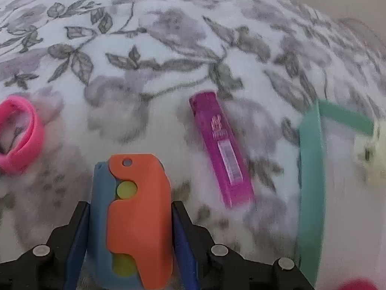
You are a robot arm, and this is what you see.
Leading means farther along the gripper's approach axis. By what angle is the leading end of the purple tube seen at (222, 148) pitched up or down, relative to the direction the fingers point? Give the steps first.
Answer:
Ends: upper (199, 92); lower (242, 205)
Axis, lower to upper (right, down, forward): (-0.30, -0.86, 0.41)
Fingers: (-0.27, -0.25, 0.93)
Result: Up by 46 degrees
